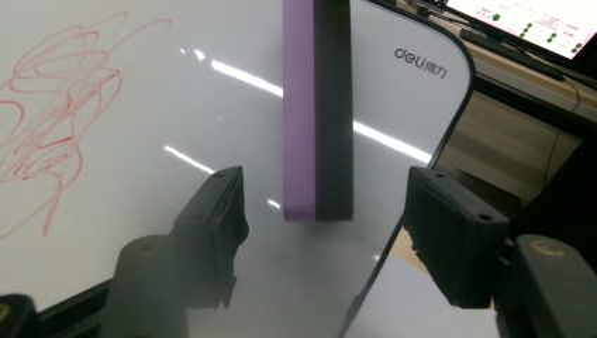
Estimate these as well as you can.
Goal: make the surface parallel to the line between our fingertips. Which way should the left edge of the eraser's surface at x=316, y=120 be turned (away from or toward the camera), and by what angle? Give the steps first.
Normal (right, down, forward): x=-0.05, y=0.01, z=-1.00
Line between the fingertips: x=1.00, y=0.01, z=0.01
Result: turn it 3 degrees toward the camera
